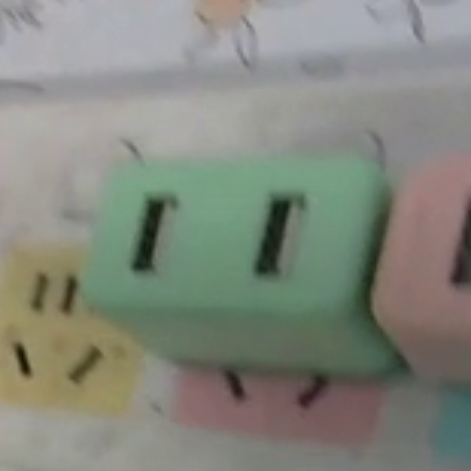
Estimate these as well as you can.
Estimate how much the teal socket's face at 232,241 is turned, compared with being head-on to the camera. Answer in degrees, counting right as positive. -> -18
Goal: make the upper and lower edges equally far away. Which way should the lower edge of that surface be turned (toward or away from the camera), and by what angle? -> turn it 18° away from the camera
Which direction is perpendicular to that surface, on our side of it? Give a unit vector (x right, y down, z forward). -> x=-0.30, y=-0.30, z=-0.91
